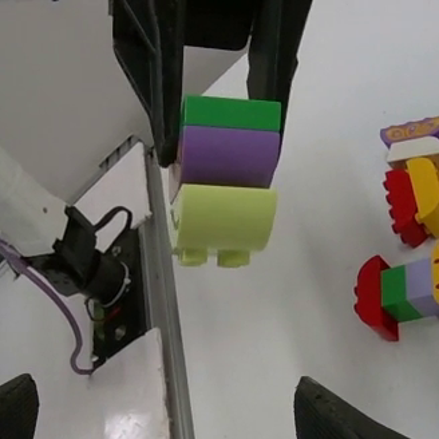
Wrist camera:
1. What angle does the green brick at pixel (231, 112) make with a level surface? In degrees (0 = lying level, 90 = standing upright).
50°
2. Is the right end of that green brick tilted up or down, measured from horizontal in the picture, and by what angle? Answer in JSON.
{"direction": "down", "degrees": 4}
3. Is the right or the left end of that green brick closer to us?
the left end
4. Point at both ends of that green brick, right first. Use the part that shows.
(281, 116) and (182, 109)
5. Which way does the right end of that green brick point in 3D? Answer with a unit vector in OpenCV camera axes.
[0.98, 0.06, 0.17]
